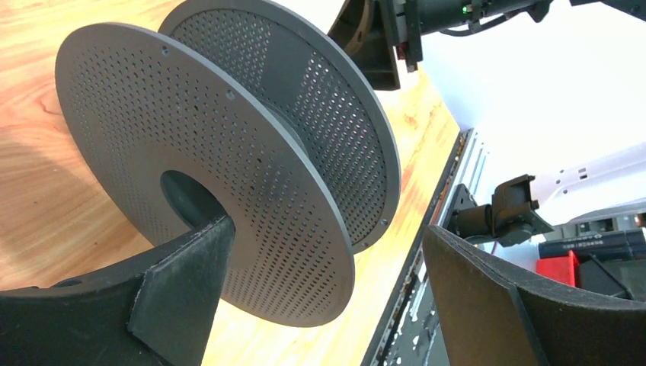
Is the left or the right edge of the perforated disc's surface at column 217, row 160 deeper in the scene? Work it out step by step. Normal (right, down, forward): [-0.47, 0.53, -0.71]
Result: The left edge
